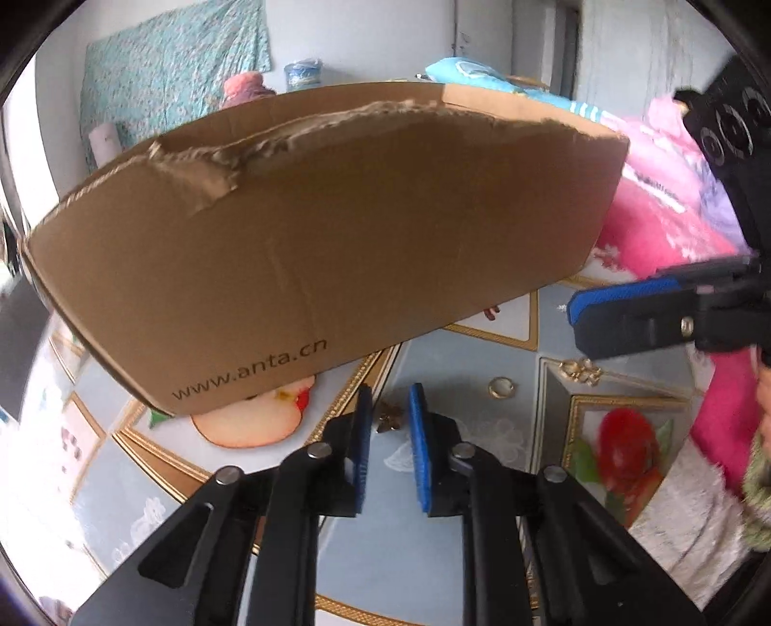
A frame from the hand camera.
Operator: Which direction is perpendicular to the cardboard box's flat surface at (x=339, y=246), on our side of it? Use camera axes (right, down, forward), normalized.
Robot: (0.42, 0.68, -0.60)
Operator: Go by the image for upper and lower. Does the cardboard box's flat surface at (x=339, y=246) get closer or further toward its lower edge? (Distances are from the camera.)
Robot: further
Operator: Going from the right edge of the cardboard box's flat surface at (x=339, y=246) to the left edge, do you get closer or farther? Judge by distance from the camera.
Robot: closer
